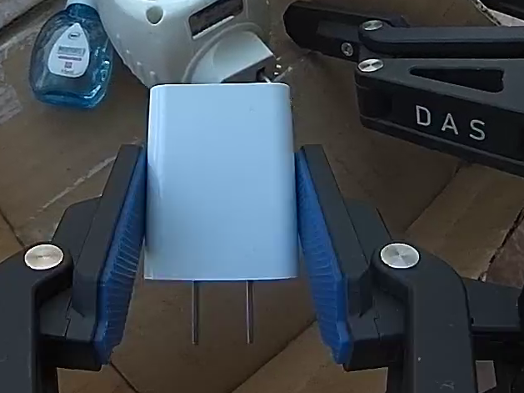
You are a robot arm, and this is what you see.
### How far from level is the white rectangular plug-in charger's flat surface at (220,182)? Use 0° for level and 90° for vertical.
8 degrees

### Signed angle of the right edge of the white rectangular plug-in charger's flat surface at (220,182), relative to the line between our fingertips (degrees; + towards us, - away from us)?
4

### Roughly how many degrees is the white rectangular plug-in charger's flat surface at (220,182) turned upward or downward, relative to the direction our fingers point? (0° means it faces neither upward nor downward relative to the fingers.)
42 degrees up

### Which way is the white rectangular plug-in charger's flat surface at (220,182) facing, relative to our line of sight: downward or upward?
up

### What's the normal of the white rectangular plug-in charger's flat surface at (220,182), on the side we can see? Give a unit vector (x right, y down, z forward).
[0.02, -0.13, -0.99]

